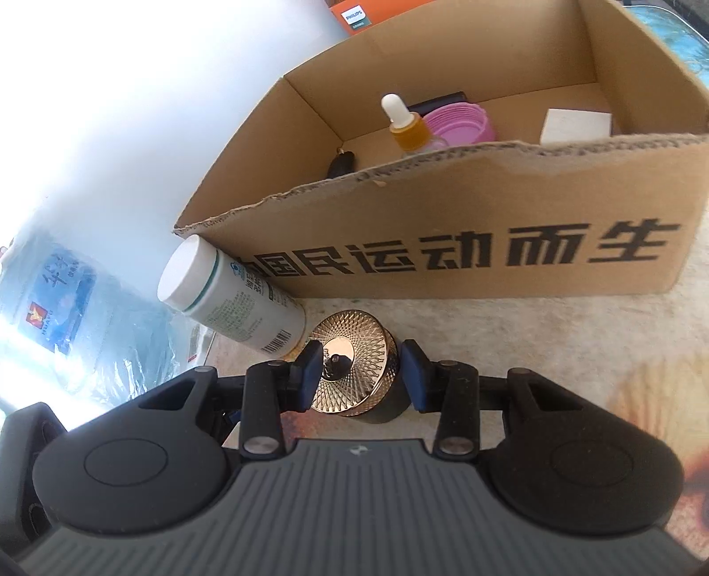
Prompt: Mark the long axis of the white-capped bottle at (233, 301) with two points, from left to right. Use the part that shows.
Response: (169, 260) and (299, 340)

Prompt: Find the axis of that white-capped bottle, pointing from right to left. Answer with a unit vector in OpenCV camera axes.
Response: x=-0.57, y=-0.48, z=-0.67

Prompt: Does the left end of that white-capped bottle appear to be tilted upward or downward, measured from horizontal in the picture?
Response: upward

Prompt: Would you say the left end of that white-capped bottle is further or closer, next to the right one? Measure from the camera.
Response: closer

